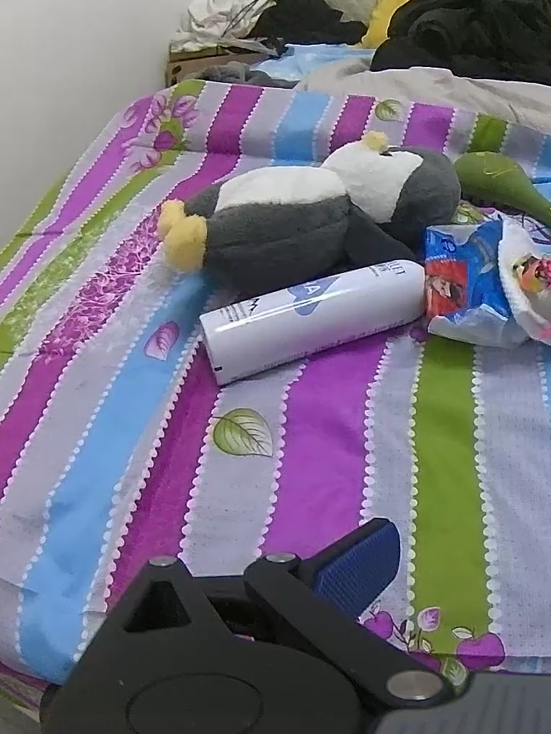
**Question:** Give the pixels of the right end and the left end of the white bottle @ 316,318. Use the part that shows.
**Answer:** 427,286 and 207,353

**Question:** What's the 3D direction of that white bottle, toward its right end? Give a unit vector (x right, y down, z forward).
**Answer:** (0.93, -0.30, 0.19)

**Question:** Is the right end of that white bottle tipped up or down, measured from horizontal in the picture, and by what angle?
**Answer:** 17 degrees up

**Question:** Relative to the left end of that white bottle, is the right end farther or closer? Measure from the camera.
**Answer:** farther

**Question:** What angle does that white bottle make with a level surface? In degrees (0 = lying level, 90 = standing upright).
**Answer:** 3 degrees

